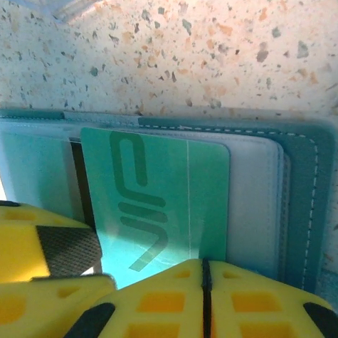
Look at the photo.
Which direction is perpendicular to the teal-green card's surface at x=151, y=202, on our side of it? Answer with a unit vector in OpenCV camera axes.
(-0.54, 0.31, -0.78)
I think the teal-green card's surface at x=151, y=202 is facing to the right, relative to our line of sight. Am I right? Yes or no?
No
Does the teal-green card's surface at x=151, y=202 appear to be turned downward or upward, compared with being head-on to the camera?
Downward
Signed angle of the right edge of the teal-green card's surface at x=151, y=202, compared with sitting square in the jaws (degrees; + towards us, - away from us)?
26
